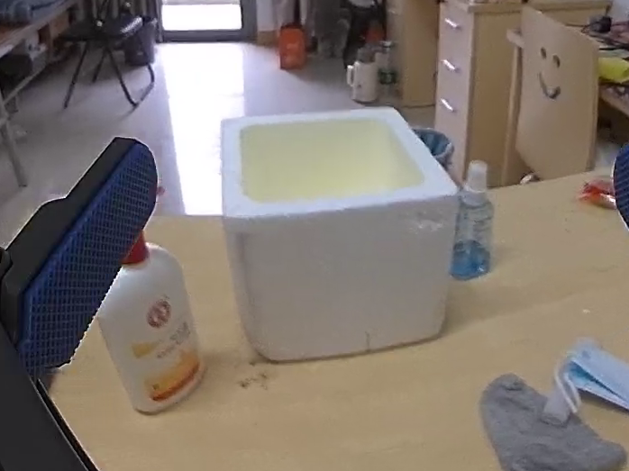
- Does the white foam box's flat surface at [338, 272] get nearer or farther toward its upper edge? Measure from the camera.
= nearer
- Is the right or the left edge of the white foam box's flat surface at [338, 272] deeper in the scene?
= right
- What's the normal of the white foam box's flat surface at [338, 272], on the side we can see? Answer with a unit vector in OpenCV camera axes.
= x=0.16, y=0.57, z=-0.80
